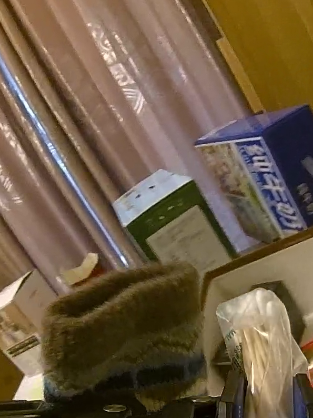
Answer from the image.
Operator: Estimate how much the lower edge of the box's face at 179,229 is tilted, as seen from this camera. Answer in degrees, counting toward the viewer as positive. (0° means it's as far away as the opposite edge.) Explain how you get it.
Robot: Normal (right, down, forward): (0.16, 0.15, -0.98)
Result: -12
